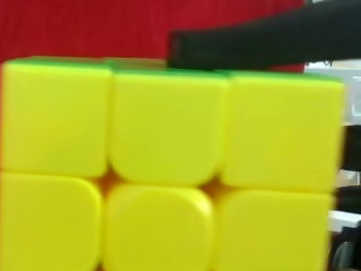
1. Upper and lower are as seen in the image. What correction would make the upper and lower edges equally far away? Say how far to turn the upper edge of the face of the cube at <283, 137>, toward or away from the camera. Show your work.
Normal (right, down, forward): (0.08, 0.14, -0.99)
Result: turn it 8° away from the camera
